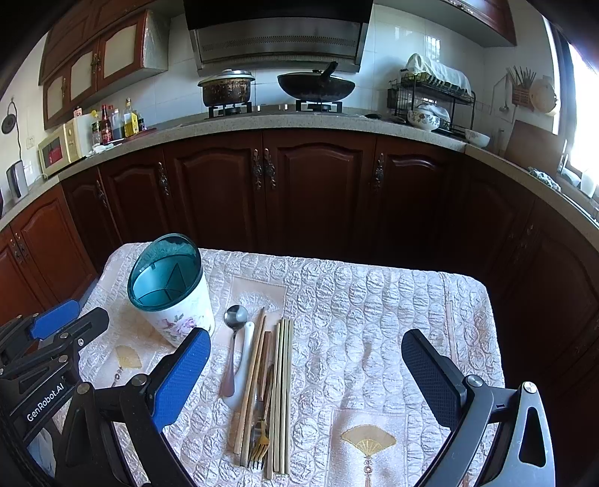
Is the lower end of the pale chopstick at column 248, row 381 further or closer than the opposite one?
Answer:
Closer
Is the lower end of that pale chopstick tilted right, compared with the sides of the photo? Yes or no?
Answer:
No
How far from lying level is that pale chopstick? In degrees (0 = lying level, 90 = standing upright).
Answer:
0°
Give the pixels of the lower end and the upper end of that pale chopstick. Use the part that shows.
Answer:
column 236, row 454 and column 263, row 307
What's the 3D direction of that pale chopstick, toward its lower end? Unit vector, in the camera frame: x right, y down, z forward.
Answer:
[-0.06, 0.54, -0.84]
